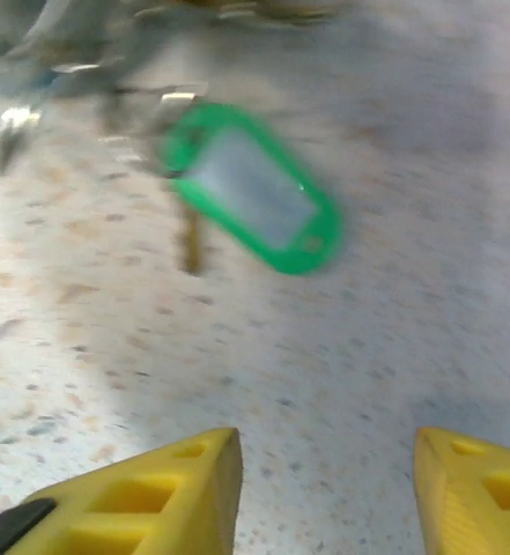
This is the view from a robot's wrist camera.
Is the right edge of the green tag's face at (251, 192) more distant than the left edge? yes
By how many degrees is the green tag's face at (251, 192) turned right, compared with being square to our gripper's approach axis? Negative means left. 29
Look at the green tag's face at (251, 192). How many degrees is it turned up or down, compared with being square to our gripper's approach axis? down by 1 degree
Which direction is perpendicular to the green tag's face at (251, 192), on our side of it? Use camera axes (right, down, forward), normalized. x=0.36, y=0.39, z=-0.85
